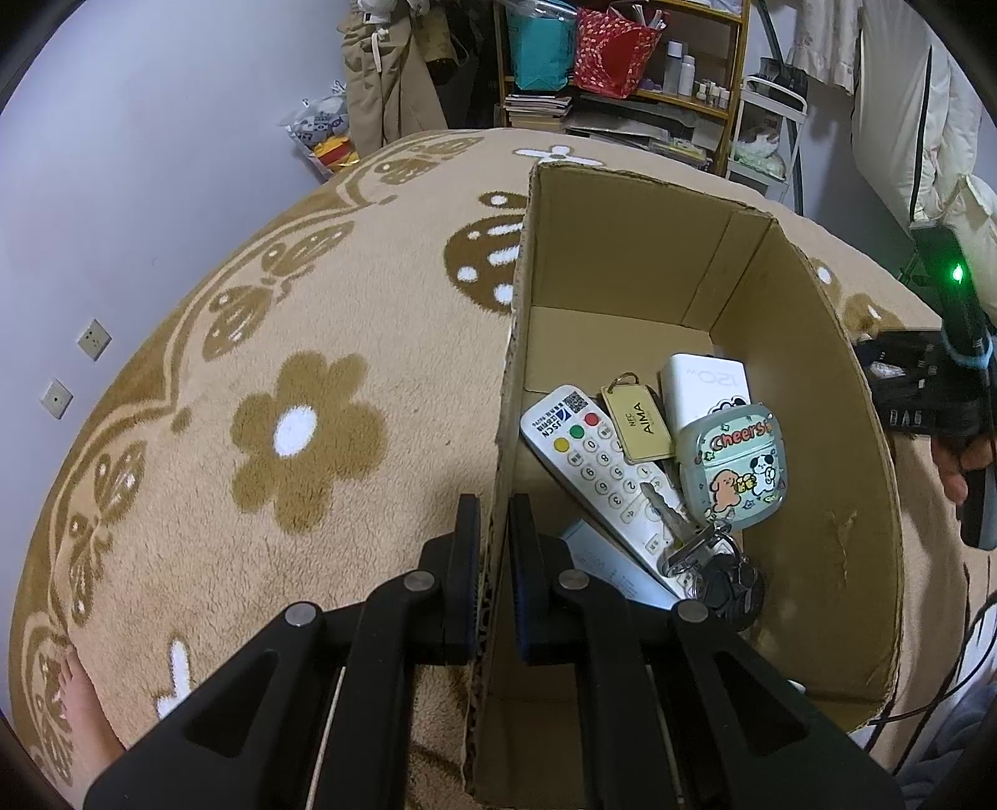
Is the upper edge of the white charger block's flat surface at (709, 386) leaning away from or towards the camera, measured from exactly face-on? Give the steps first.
Normal (right, down, forward): (-0.06, -0.44, -0.90)
Result: away
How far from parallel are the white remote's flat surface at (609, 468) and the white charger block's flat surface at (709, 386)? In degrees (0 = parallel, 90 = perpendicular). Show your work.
Normal (right, down, forward): (0.07, -0.48, -0.87)
Other normal: (-0.06, -0.44, -0.90)
Result: 8°
